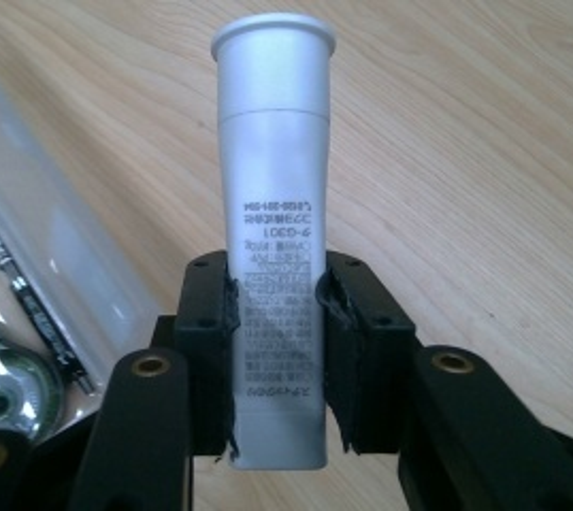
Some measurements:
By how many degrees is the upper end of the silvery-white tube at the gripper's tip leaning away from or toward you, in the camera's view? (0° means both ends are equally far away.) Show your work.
Ends: upper (274, 13); lower (279, 469)
Axis, lower to upper (right, down, forward): (-0.01, -1.00, 0.01)
Result: 2 degrees away
